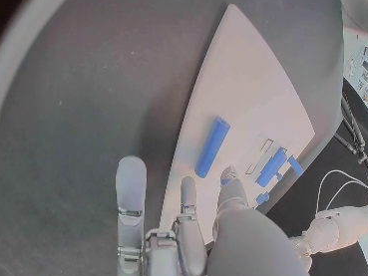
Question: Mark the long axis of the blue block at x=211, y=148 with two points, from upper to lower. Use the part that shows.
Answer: x=224, y=120 and x=199, y=176

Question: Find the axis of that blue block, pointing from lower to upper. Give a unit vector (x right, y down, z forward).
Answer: (0.32, -0.84, -0.44)

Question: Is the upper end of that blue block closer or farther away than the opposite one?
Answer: Closer

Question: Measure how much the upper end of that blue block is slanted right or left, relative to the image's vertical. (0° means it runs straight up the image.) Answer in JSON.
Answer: {"direction": "right", "degrees": 24}

